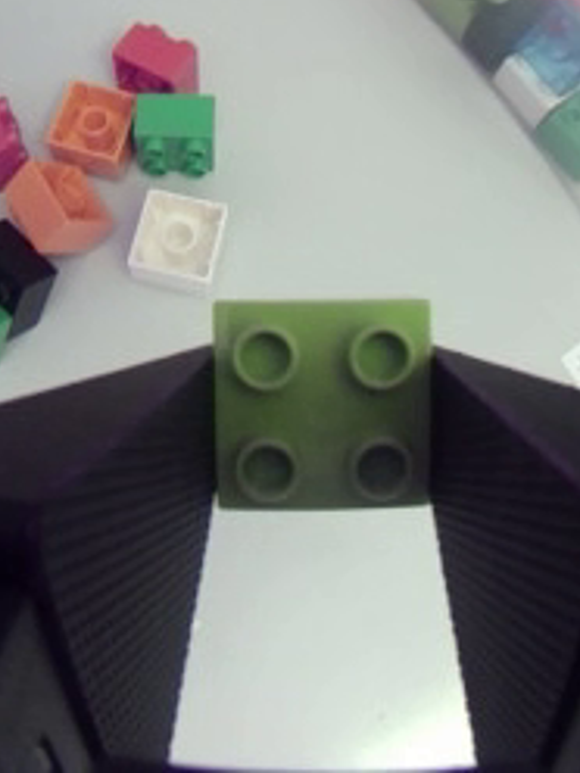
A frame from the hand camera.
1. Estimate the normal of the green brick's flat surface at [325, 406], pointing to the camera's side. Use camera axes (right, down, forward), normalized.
(-0.05, 0.18, -0.98)
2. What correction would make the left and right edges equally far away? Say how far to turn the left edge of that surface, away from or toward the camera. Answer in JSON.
{"turn": "none", "degrees": 0}
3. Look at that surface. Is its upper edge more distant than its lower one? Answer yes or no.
No
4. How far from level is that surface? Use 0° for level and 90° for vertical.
21 degrees
